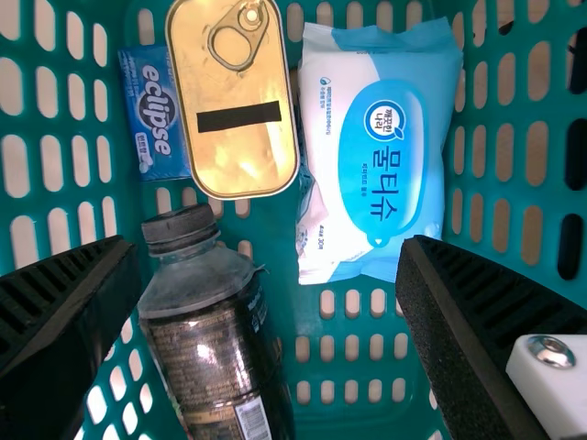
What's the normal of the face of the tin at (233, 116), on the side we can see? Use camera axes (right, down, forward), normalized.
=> [-0.01, 0.21, -0.98]
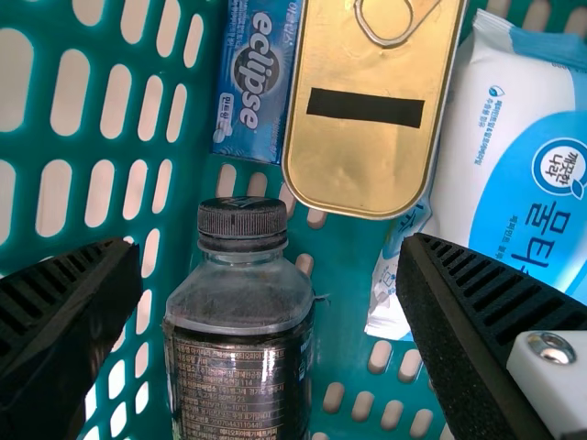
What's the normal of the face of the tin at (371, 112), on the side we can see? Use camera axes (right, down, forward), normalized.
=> [-0.14, 0.19, -0.97]
